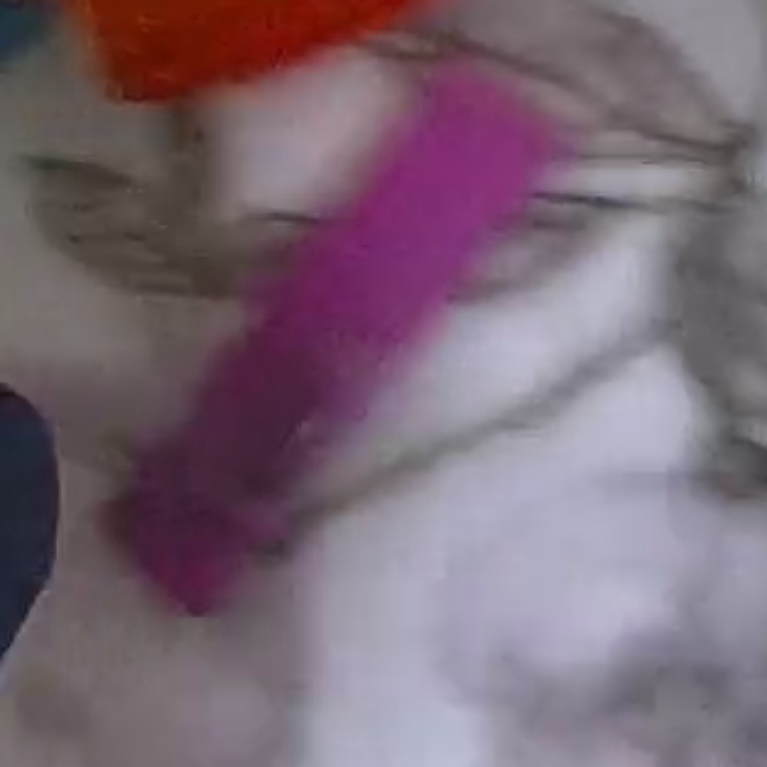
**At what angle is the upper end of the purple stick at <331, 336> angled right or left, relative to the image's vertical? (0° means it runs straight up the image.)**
37 degrees right

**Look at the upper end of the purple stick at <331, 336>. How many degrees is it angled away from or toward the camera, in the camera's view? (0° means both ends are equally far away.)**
4 degrees toward

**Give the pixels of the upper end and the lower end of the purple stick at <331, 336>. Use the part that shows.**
<518, 87> and <146, 584>

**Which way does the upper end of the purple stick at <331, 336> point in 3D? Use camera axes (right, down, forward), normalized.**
(0.60, -0.80, -0.06)

